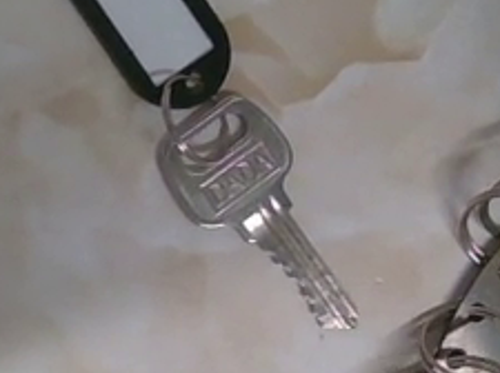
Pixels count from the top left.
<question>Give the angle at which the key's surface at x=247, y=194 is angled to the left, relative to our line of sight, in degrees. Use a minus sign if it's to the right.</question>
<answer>-18</answer>
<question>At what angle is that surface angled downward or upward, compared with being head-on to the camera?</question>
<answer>2° upward</answer>
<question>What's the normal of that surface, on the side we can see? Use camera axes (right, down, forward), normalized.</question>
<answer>[0.31, -0.04, -0.95]</answer>
